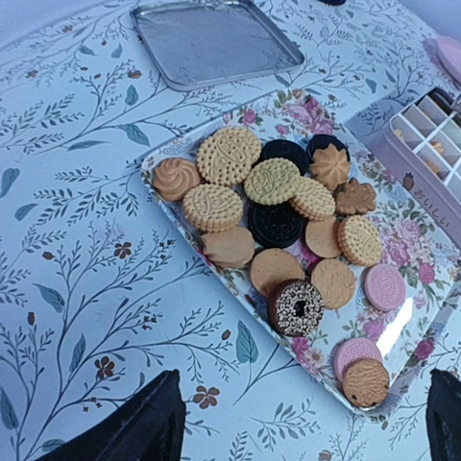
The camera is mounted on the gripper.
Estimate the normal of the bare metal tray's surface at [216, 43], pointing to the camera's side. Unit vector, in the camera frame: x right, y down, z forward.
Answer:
x=0.16, y=-0.40, z=-0.90
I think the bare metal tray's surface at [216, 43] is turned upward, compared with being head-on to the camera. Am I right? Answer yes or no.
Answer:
Yes
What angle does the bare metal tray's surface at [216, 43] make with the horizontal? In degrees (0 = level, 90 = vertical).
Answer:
0°
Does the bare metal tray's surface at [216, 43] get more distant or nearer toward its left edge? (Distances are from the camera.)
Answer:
Nearer
